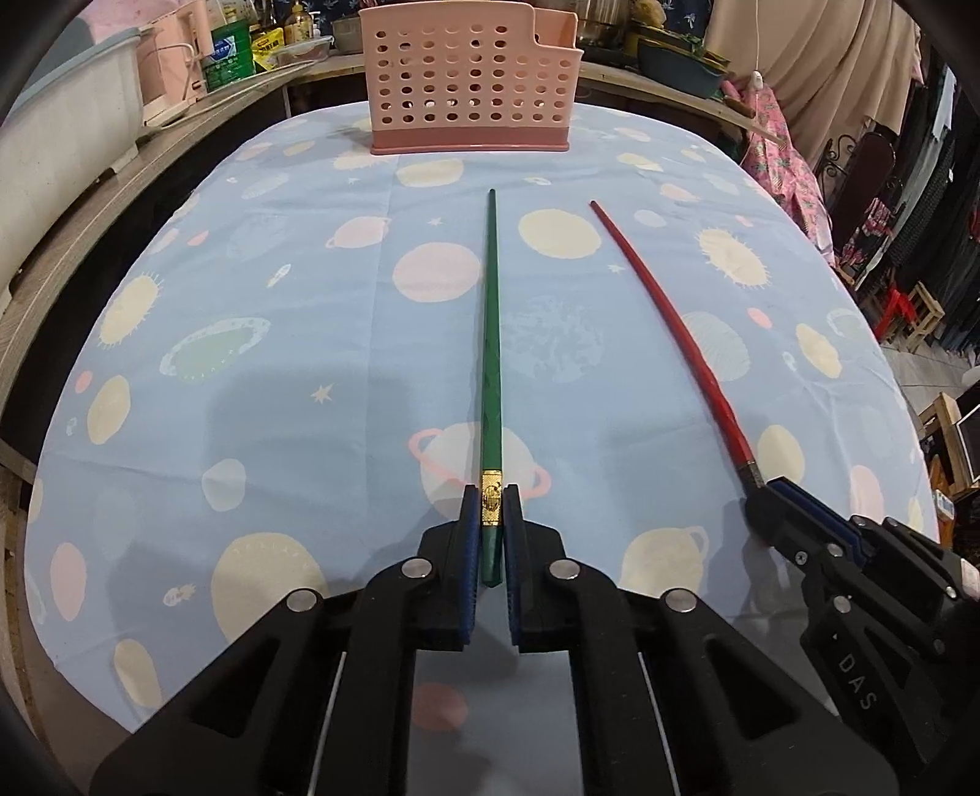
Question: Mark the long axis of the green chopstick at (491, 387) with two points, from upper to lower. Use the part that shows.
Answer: (491, 189) and (491, 586)

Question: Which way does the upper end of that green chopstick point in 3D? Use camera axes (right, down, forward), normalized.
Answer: (0.00, -0.86, 0.51)

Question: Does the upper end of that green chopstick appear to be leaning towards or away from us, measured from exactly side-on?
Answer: Away

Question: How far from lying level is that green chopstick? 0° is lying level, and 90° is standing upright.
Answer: 1 degree

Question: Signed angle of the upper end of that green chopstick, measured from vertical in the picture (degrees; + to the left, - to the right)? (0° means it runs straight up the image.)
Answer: 0

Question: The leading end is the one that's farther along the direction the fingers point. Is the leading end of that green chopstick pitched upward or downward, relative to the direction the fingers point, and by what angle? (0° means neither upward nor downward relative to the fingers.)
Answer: Up by 44 degrees

